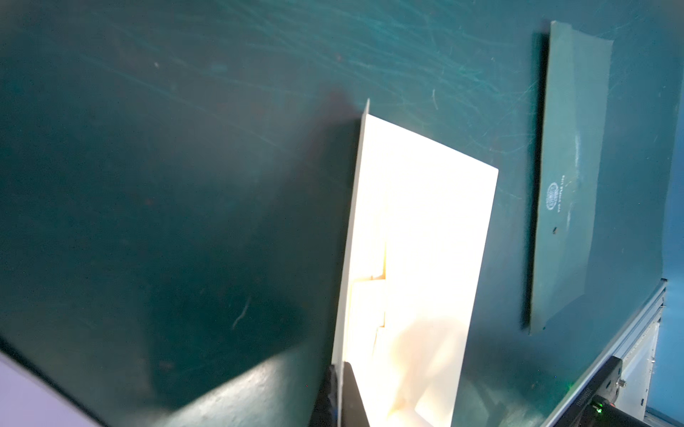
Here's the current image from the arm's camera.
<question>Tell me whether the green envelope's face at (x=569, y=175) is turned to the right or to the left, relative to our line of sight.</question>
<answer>Right.</answer>
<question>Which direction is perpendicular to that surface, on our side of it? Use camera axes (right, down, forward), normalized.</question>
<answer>[0.47, 0.12, -0.87]</answer>
